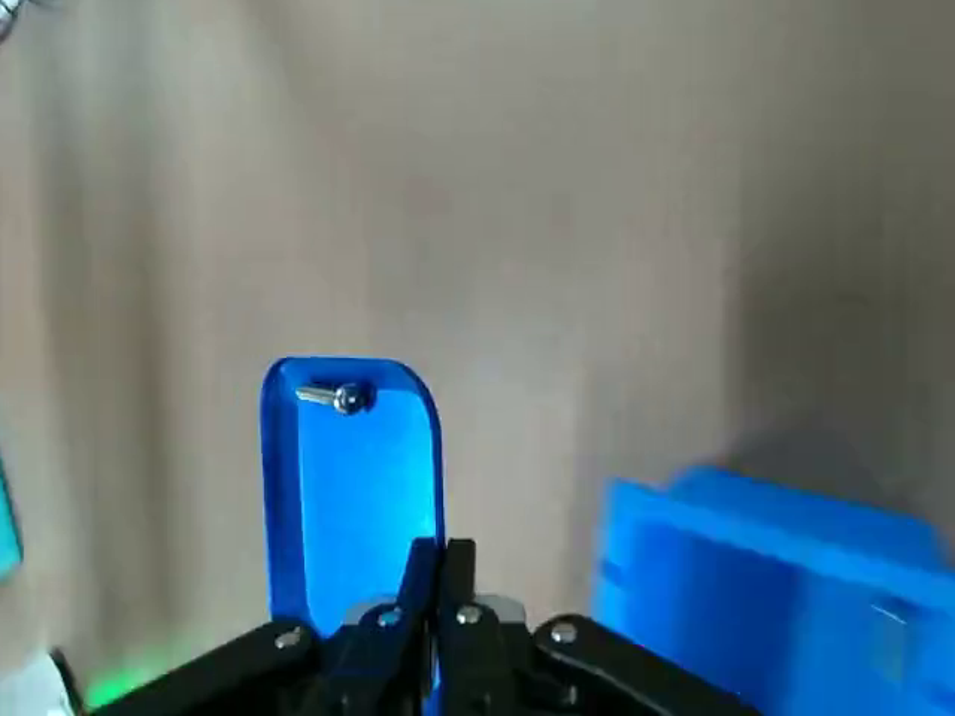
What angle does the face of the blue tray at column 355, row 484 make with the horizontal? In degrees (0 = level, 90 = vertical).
10 deg

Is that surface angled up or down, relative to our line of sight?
Down

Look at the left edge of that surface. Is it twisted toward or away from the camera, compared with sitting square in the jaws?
Away

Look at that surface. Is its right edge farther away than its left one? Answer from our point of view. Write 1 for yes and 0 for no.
0

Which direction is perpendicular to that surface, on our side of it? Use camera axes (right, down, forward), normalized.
x=-0.44, y=0.08, z=-0.89

